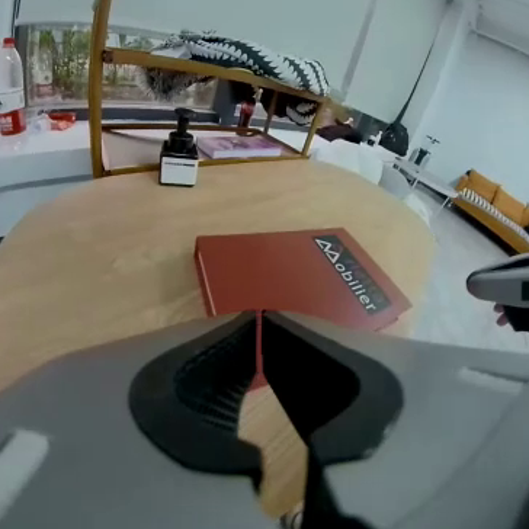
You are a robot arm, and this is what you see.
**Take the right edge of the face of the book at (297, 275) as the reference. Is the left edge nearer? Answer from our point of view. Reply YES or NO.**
YES

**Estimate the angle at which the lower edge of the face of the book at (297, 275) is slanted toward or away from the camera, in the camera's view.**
Toward by 40 deg

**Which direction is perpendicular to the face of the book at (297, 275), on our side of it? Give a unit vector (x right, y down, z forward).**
(0.30, -0.62, -0.72)

